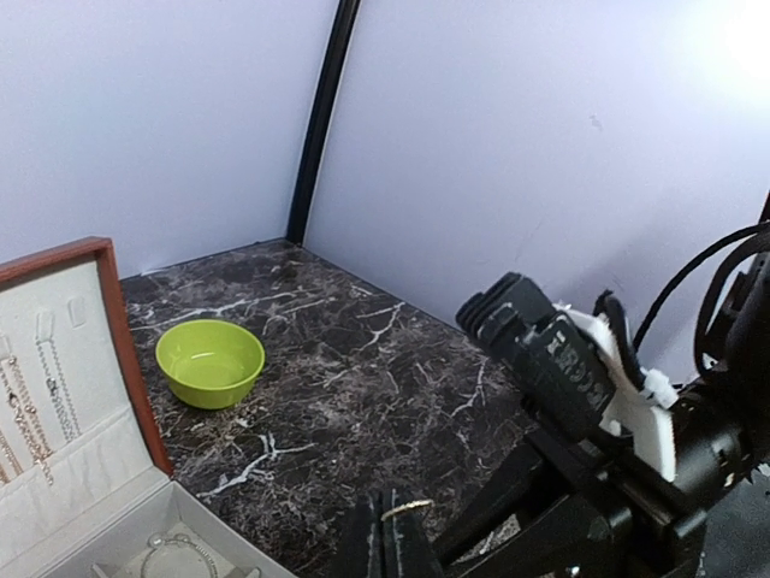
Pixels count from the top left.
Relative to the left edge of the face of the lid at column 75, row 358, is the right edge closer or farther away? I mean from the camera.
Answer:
farther away
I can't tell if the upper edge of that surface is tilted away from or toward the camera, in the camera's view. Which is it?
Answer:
toward the camera
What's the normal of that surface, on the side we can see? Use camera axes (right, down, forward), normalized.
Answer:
[0.90, 0.18, -0.39]
